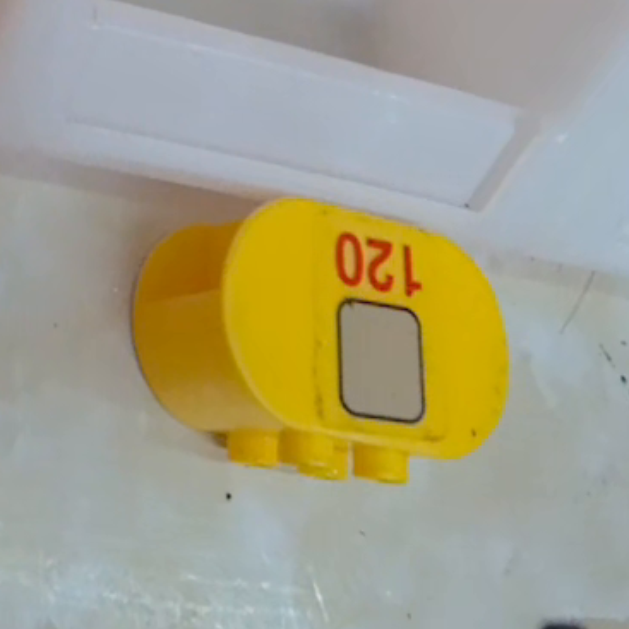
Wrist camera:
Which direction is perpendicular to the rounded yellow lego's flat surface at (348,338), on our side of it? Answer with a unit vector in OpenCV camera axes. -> (0.61, -0.10, -0.78)
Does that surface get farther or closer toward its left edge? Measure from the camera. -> Closer.
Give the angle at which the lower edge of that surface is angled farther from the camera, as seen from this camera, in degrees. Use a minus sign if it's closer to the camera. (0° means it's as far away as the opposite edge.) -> -7
